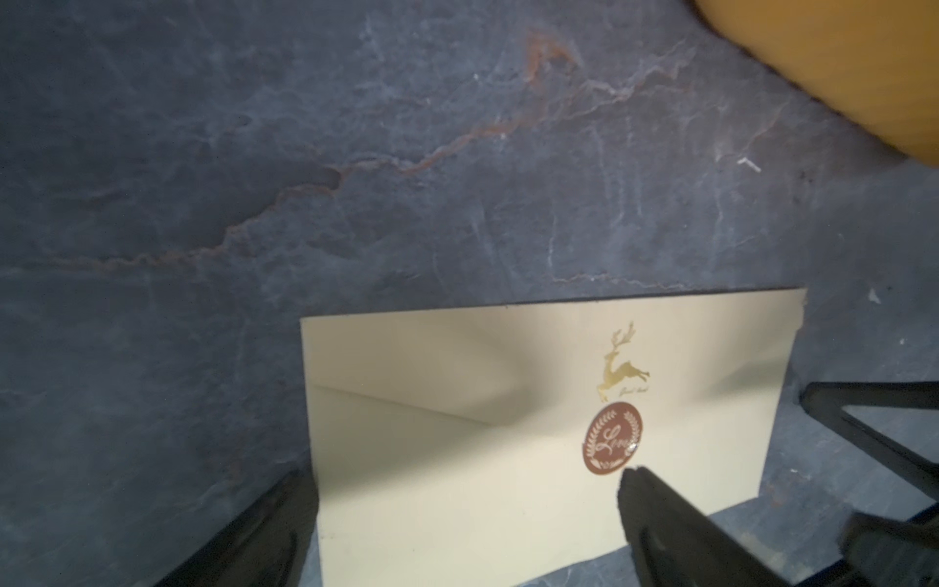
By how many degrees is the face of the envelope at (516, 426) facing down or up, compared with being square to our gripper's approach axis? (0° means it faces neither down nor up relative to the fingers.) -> 13° up
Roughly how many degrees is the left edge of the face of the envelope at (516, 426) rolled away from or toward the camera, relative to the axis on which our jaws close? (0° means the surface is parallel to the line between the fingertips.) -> 19° toward the camera
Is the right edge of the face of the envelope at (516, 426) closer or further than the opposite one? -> further
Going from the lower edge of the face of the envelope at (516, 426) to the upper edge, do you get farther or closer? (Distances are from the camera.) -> closer
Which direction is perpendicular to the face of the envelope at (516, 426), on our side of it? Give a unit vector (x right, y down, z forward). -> (0.34, 0.22, -0.91)
